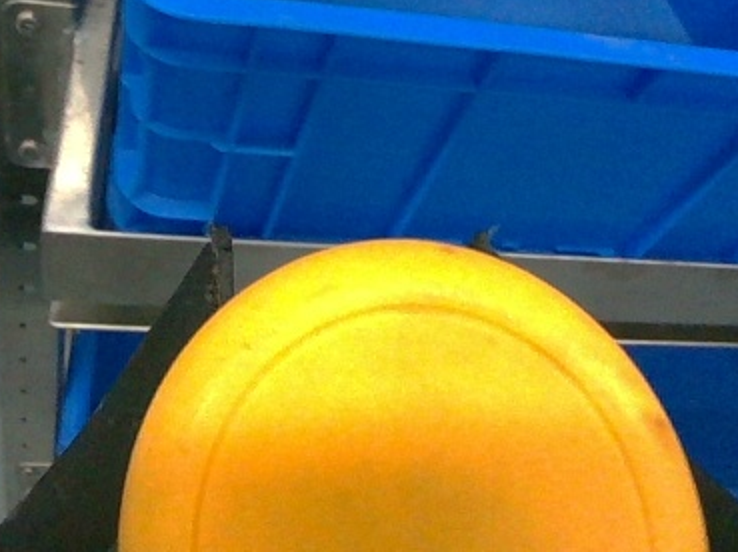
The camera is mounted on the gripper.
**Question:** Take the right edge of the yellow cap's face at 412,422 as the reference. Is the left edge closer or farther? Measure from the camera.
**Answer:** closer

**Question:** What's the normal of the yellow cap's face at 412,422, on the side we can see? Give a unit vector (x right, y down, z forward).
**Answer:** x=0.14, y=-0.23, z=-0.96

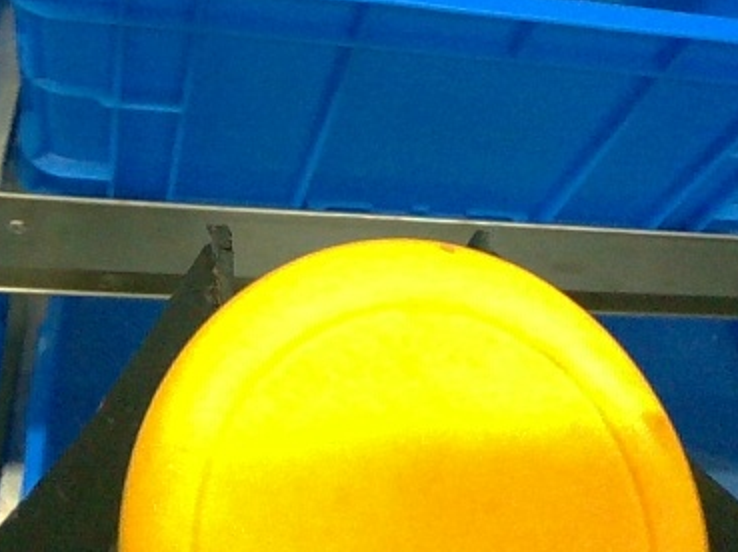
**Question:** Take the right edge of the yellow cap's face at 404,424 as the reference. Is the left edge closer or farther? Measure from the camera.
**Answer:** closer

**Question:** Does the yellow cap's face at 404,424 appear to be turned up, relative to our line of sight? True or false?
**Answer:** true

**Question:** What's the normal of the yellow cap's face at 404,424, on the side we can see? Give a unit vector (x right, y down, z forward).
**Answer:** x=0.18, y=-0.34, z=-0.92

